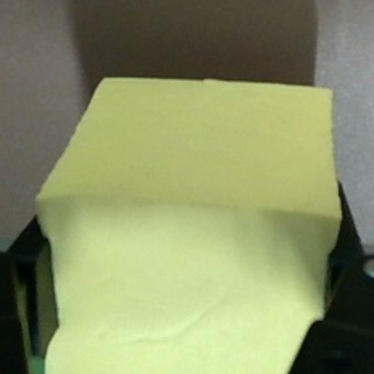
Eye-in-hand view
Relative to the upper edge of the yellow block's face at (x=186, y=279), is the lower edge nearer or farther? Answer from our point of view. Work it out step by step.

Normal (right, down, forward): (-0.15, 0.51, -0.84)
Result: farther

